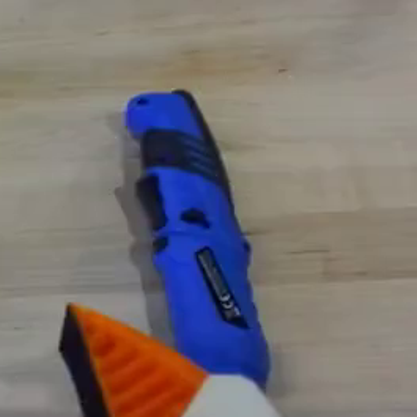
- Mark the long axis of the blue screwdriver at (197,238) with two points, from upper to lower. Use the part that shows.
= (162,87) and (232,391)
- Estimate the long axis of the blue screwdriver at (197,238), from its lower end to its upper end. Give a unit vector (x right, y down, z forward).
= (-0.22, -0.94, 0.27)
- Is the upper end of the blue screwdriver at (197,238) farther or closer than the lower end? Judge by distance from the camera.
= farther
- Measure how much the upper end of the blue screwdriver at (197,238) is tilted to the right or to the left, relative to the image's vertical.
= 13 deg left
